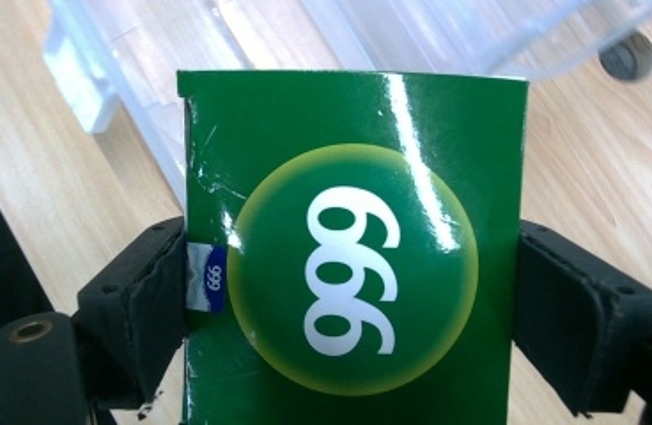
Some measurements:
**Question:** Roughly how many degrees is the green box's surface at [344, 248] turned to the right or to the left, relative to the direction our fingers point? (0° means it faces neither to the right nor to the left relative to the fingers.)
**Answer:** Left by 2 degrees

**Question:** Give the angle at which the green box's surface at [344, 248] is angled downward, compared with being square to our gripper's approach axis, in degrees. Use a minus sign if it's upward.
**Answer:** -13

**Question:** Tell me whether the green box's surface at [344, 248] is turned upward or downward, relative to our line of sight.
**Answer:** Down

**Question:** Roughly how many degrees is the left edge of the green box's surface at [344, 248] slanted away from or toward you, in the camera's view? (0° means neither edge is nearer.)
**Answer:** Toward by 4 degrees

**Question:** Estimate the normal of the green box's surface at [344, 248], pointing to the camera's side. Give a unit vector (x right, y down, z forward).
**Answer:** x=0.02, y=0.09, z=-1.00

